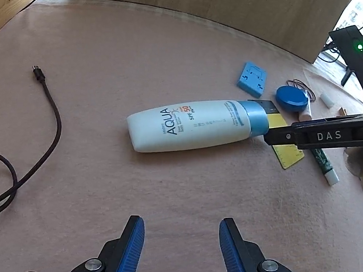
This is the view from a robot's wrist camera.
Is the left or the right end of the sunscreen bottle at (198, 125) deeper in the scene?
The right end.
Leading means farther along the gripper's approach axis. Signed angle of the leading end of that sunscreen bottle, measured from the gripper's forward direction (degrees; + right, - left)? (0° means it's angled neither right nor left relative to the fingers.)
68
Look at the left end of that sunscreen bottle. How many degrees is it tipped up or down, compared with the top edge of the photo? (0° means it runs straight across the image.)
8° down.
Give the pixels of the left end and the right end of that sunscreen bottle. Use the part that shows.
(129, 136) and (268, 117)
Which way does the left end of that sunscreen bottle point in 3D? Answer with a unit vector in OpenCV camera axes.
x=-0.92, y=0.14, z=-0.35
